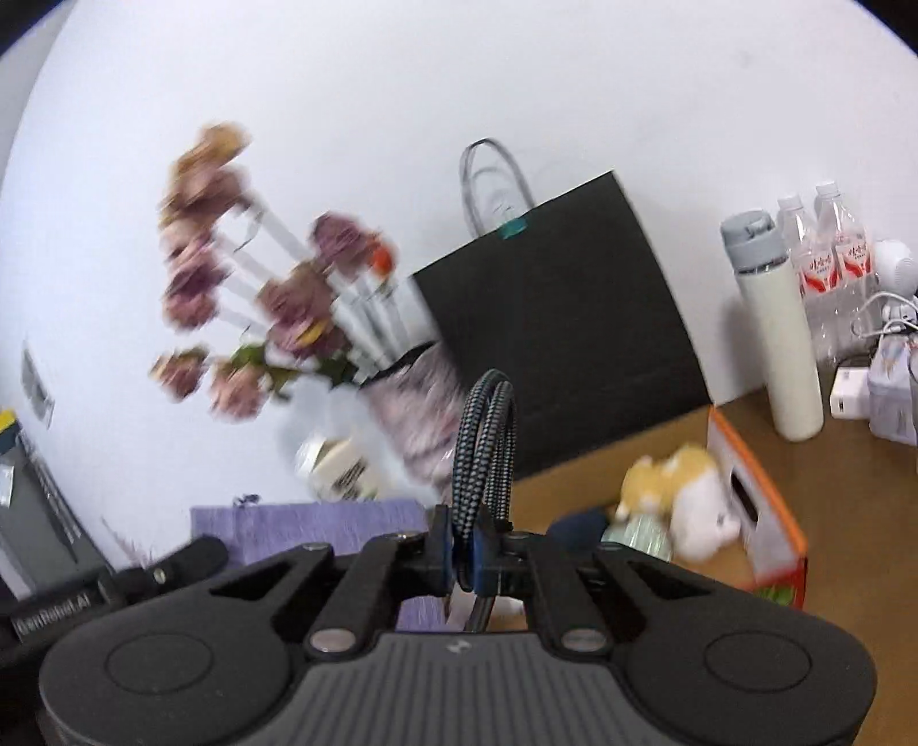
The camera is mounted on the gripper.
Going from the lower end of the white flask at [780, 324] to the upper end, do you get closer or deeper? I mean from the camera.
Closer
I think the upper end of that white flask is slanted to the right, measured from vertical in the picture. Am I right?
No
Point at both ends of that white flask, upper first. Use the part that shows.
[742, 213] and [803, 440]
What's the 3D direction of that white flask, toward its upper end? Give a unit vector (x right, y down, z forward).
x=-0.50, y=-0.85, z=-0.19
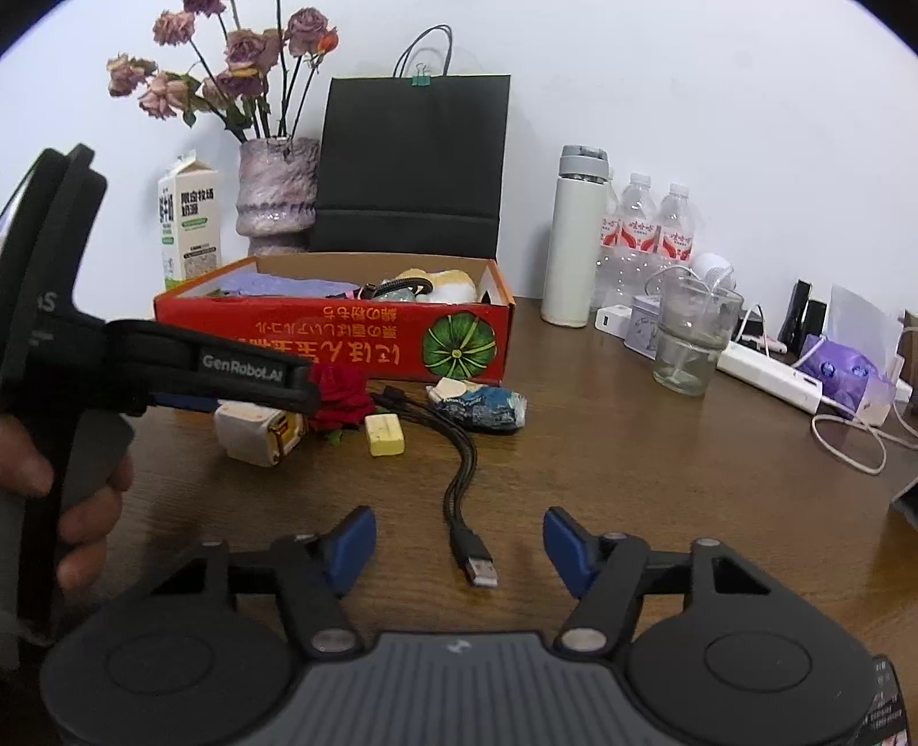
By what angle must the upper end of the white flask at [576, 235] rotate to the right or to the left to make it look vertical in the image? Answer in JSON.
{"turn": "left", "degrees": 6}
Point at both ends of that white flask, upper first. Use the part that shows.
[584, 146] and [564, 326]
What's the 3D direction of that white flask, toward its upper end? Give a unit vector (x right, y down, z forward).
x=0.05, y=-0.92, z=-0.39
